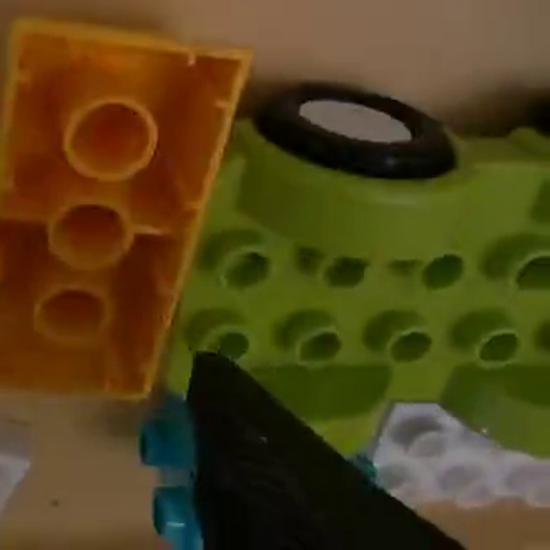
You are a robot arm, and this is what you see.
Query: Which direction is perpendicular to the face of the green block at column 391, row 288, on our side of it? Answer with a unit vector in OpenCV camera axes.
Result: (0.33, 0.60, -0.73)
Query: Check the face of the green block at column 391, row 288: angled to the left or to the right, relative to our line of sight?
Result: right
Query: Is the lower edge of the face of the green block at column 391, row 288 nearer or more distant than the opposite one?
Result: more distant
